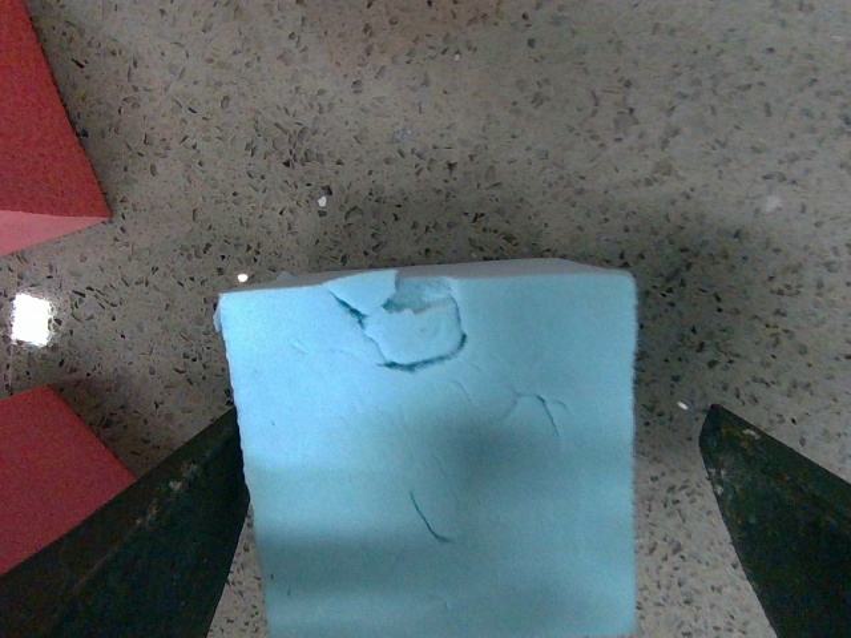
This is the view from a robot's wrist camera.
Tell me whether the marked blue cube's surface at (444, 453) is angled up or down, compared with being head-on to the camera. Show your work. Normal (right, down, forward): x=-0.01, y=0.11, z=-0.99
Result: Down
